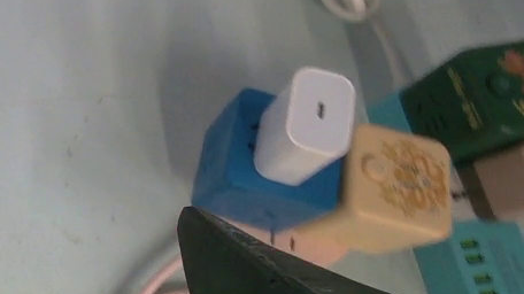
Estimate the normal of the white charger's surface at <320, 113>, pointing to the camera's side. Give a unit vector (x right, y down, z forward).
x=0.39, y=-0.32, z=-0.86

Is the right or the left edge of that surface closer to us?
the left edge

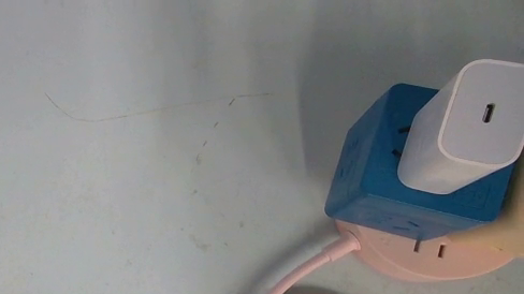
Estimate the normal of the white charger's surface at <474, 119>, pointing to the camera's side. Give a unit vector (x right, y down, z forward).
x=0.14, y=-0.27, z=-0.95

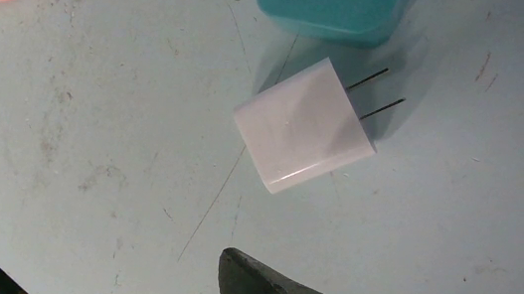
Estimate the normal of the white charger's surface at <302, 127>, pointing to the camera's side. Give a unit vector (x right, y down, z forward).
x=-0.24, y=0.05, z=-0.97

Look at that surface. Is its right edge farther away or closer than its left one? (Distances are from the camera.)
closer

